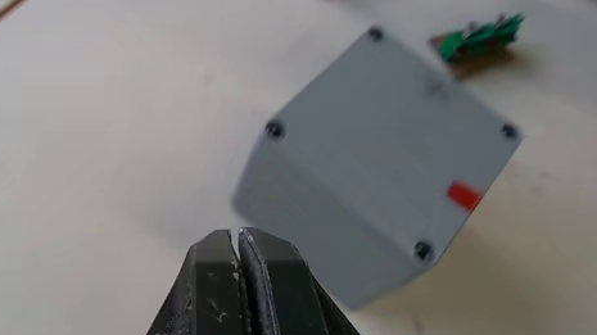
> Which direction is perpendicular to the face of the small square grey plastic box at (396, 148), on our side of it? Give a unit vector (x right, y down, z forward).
[0.31, -0.51, -0.80]
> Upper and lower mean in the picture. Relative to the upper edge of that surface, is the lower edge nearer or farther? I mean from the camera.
nearer
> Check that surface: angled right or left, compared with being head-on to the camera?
right
